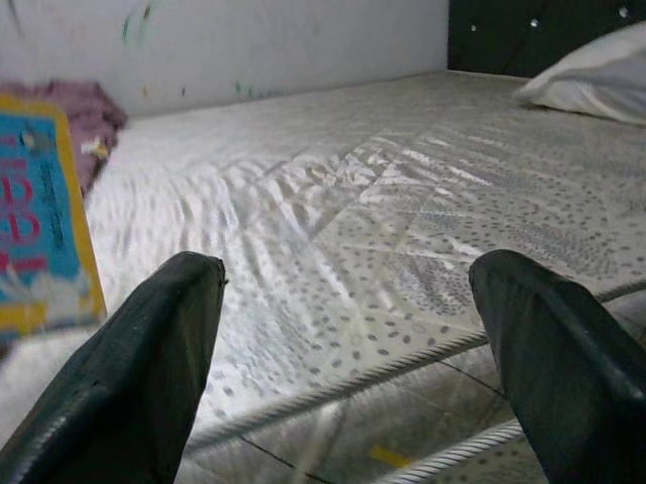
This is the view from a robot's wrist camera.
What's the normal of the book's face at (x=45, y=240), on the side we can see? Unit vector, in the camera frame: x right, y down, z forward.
[0.59, -0.33, -0.73]

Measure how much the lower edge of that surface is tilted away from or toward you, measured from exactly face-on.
toward by 20°

